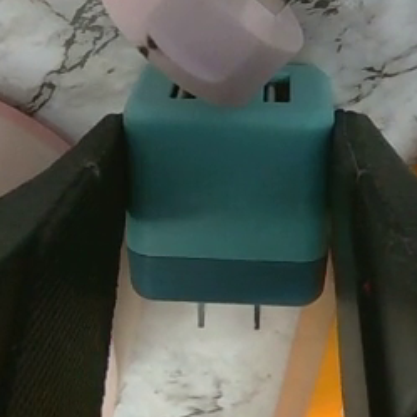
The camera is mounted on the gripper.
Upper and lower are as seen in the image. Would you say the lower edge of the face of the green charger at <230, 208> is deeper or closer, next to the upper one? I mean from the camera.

Deeper

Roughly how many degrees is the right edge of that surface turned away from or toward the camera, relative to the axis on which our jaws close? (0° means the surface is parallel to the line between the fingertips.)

2 degrees toward

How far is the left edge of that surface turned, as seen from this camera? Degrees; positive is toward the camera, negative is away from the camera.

-5

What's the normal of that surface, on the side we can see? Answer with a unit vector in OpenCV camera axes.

x=-0.09, y=0.57, z=-0.82

